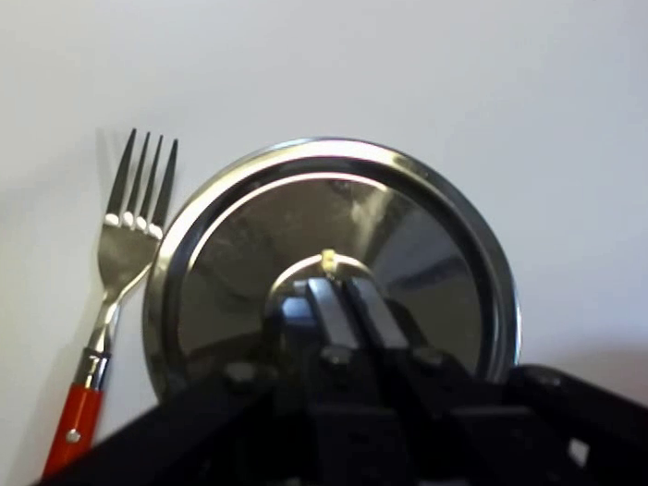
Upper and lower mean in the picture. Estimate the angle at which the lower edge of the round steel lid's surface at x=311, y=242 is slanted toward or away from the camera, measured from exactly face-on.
away from the camera by 1 degree

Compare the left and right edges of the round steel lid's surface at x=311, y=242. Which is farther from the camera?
the right edge

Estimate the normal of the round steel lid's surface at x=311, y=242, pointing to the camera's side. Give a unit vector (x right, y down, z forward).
x=0.16, y=0.02, z=-0.99

